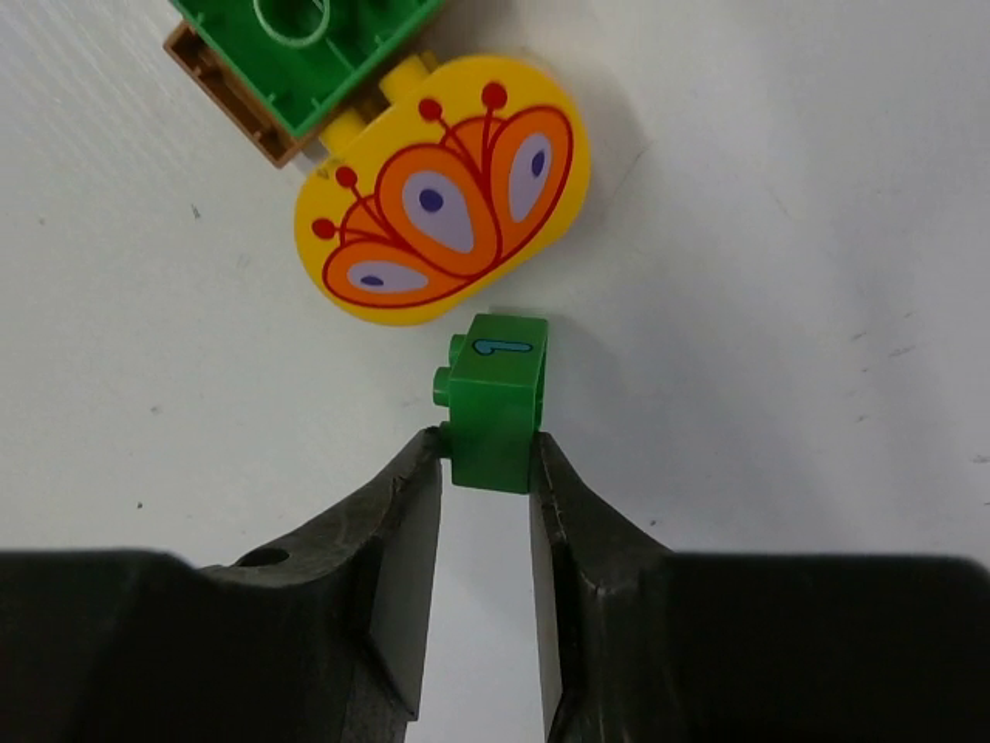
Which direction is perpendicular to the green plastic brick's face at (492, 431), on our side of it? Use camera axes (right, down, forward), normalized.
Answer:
x=-0.18, y=0.51, z=-0.84
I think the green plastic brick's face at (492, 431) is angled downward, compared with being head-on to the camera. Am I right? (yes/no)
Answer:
yes
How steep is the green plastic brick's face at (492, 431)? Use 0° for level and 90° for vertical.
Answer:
7°
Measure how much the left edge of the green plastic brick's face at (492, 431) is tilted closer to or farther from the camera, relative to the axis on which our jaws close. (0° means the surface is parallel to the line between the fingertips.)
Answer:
9° farther
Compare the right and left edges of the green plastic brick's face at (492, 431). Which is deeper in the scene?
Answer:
left
